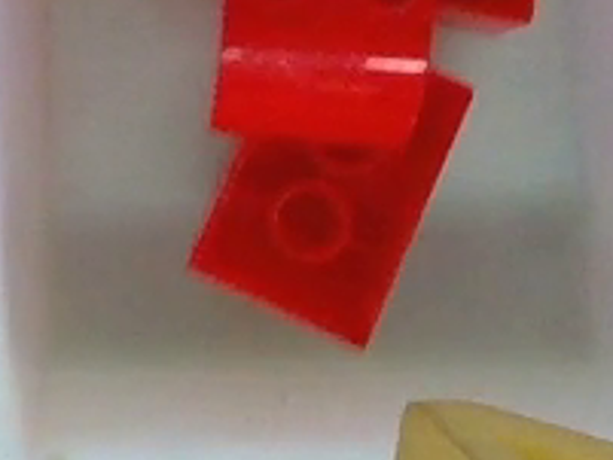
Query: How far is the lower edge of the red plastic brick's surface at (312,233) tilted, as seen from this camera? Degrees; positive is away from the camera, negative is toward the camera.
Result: 1
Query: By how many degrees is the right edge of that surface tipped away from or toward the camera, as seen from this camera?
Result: 4° away
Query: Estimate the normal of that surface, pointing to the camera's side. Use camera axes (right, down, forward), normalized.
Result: x=0.06, y=0.01, z=-1.00
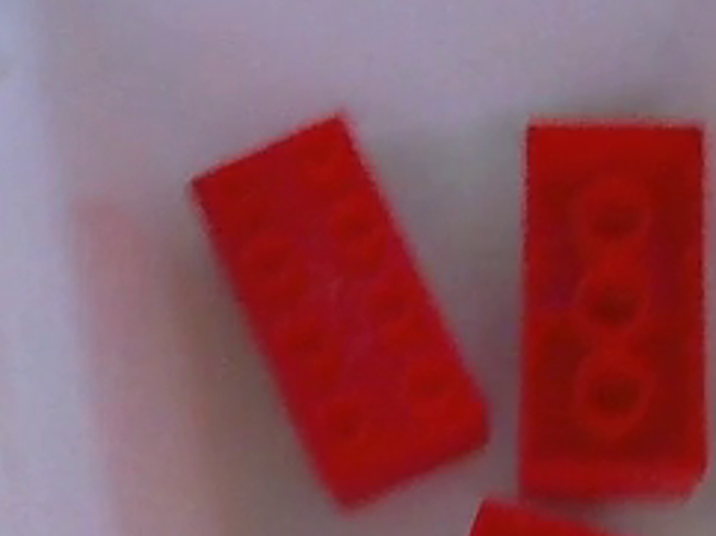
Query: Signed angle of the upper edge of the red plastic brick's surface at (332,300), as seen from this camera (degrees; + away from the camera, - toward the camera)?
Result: 23
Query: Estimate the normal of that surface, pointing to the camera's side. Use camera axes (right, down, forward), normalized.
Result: x=-0.18, y=-0.41, z=-0.90
